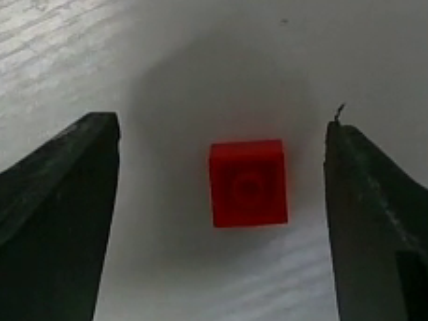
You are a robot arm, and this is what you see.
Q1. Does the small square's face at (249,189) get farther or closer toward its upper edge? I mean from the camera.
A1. Closer

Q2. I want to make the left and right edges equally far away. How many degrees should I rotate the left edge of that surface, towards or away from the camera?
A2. Turn it away from the camera by 3 degrees

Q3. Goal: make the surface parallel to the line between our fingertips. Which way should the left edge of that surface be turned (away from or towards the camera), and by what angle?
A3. Turn it away from the camera by 3 degrees

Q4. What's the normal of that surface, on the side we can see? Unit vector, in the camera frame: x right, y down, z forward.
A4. (0.01, 0.30, -0.96)

